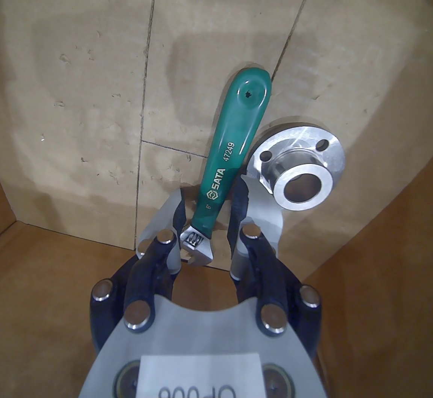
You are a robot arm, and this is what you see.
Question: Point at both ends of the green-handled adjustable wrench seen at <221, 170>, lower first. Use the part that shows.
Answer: <187, 262> and <258, 68>

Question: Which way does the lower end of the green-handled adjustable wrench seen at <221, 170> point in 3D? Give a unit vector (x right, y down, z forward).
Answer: (-0.30, 0.76, 0.57)

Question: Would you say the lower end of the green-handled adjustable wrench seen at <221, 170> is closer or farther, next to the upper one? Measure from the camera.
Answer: Farther.

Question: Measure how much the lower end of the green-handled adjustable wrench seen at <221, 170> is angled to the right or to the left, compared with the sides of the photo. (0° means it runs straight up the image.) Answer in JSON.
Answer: {"direction": "left", "degrees": 20}

